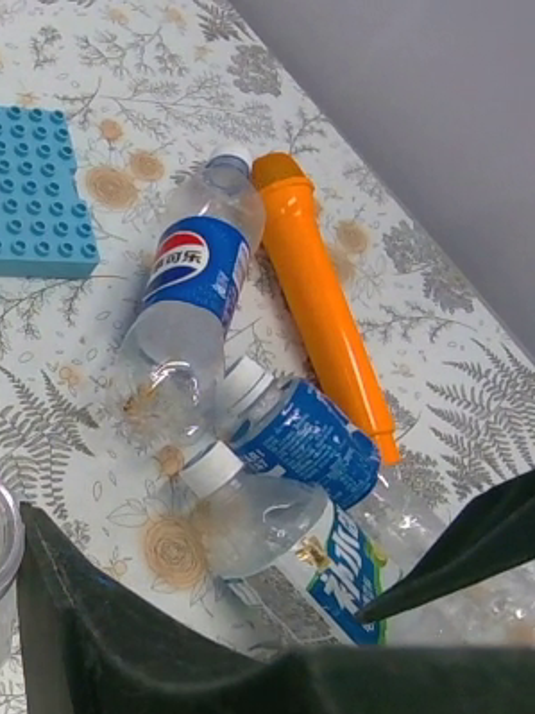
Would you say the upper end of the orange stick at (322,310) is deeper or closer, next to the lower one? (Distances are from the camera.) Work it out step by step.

Ends: upper (263,155); lower (381,467)
Axis, lower to upper (right, down, forward): x=-0.32, y=-0.92, z=0.23
Result: Deeper.

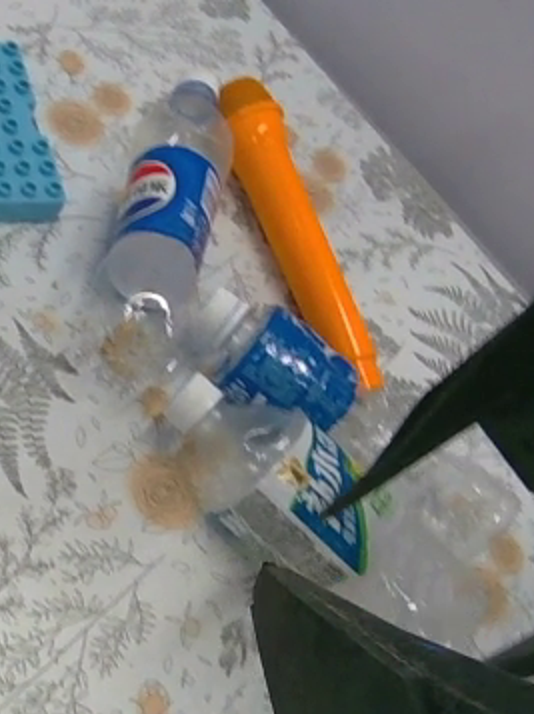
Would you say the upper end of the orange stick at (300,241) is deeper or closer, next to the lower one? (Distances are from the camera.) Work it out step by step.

Ends: upper (227,84); lower (369,391)
Axis, lower to upper (right, down, forward): x=-0.39, y=-0.90, z=0.21
Result: Deeper.

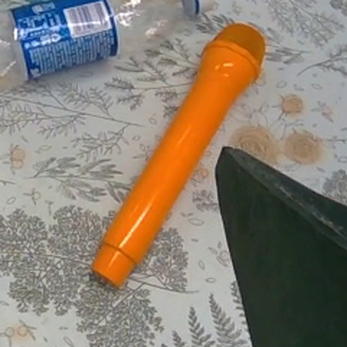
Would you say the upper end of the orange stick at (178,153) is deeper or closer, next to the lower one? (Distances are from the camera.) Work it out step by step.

Ends: upper (250,27); lower (105,279)
Axis, lower to upper (right, down, forward): x=0.47, y=-0.82, z=0.32
Result: Deeper.

